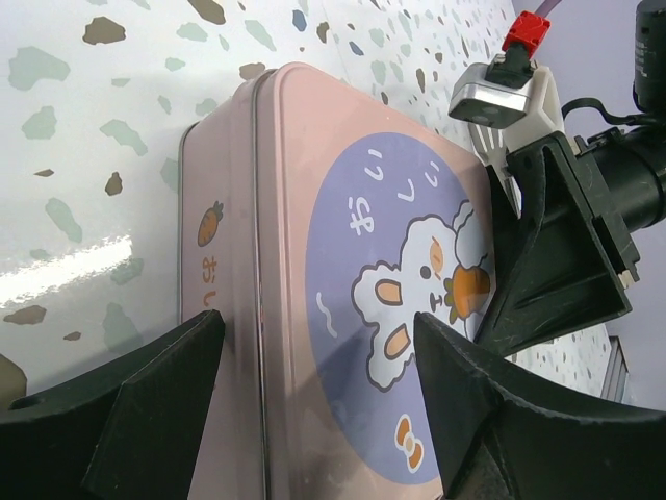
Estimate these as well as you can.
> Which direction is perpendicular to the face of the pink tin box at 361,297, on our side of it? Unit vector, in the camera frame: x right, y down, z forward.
(0.74, -0.17, -0.65)
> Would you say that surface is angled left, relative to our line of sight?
Nope.
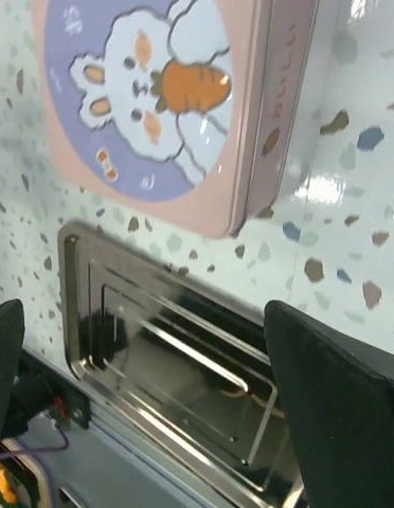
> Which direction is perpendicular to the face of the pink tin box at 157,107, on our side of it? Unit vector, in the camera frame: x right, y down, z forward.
(-0.58, 0.43, -0.69)
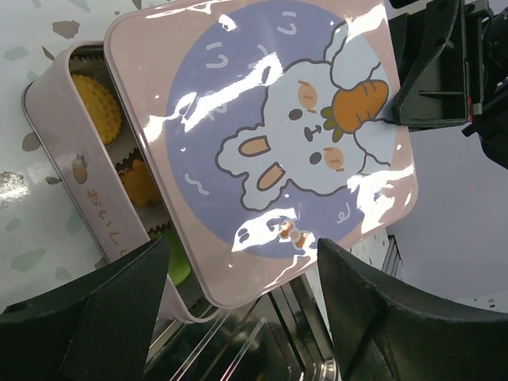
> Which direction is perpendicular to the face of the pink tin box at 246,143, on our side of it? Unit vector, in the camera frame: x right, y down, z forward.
(0.36, 0.09, -0.93)
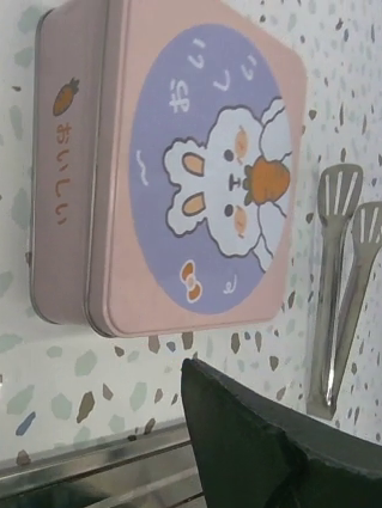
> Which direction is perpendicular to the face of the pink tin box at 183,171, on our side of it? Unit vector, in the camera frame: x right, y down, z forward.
(0.81, 0.06, -0.59)
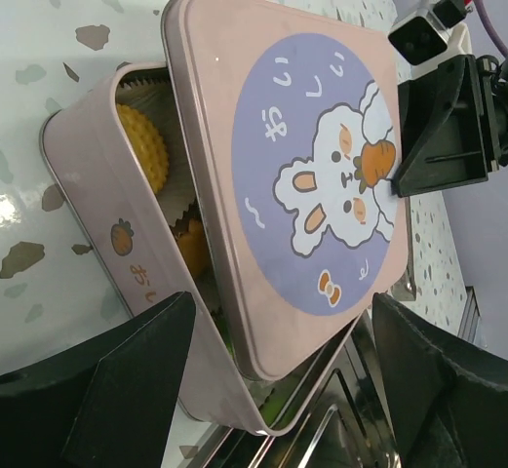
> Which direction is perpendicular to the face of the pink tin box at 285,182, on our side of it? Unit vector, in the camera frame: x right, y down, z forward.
(0.67, -0.01, -0.74)
